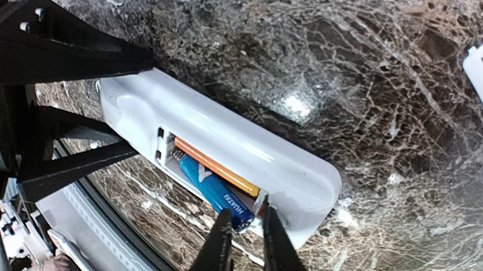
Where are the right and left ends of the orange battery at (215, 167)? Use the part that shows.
(258, 193) and (174, 139)
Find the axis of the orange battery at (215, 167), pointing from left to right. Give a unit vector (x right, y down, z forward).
[0.83, 0.48, -0.28]
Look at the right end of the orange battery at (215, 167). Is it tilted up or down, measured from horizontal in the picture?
Down
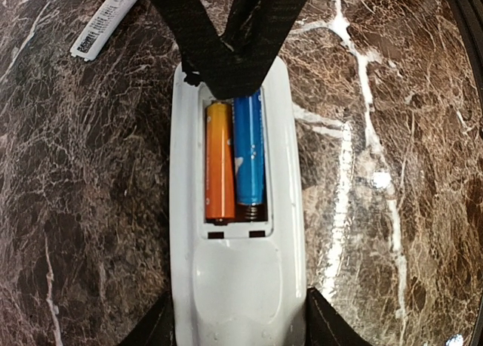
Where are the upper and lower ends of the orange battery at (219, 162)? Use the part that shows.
(219, 103) and (219, 220)
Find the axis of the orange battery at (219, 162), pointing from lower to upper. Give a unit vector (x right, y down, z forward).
[-0.02, -0.98, 0.21]
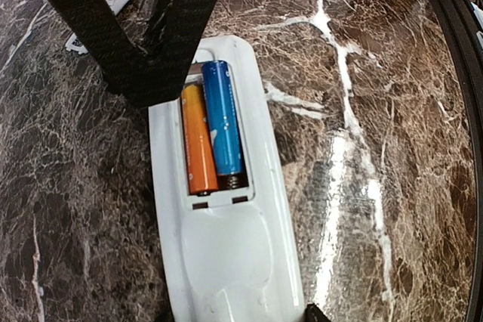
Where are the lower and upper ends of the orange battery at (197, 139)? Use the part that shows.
(204, 194) and (191, 85)
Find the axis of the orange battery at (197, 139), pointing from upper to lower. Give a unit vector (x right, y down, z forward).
[0.16, 0.95, -0.25]
